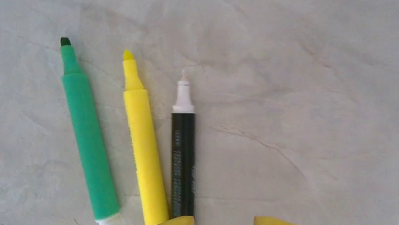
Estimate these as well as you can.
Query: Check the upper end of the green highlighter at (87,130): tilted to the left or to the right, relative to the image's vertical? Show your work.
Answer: Ends: upper (65,37); lower (109,218)
Result: Left
